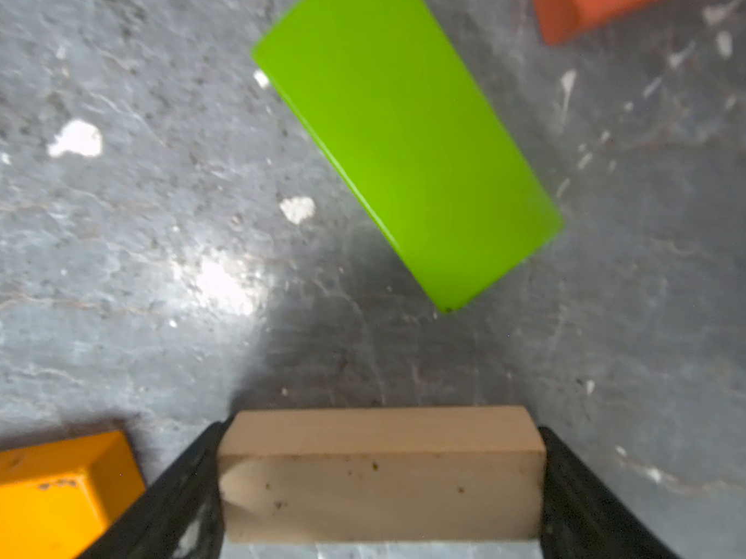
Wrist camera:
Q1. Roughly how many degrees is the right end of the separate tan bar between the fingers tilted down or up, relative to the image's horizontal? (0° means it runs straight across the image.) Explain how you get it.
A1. Ends: right column 550, row 476; left column 212, row 480
Result: 1° up.

